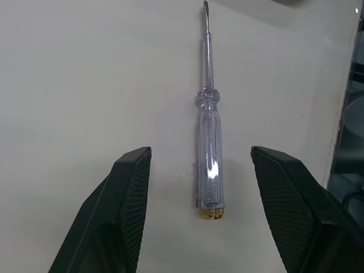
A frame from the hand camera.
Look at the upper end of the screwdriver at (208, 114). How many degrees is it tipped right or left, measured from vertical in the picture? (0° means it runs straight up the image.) left by 1 degree
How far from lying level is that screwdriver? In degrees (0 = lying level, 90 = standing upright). 2 degrees
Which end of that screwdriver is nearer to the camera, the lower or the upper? lower
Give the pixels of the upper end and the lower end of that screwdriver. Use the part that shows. (205, 0) and (211, 219)
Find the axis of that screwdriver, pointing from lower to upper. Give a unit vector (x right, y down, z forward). (0.01, -0.97, 0.25)
